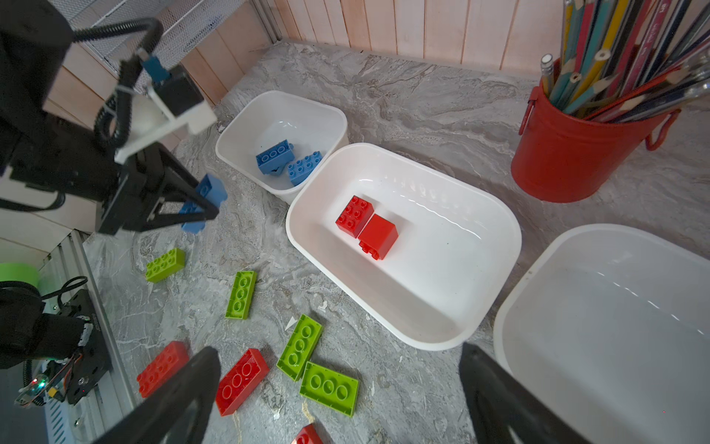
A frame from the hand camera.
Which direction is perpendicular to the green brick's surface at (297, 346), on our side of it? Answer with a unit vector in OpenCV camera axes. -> x=-0.24, y=-0.48, z=-0.85
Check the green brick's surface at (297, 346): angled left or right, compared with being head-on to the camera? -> left
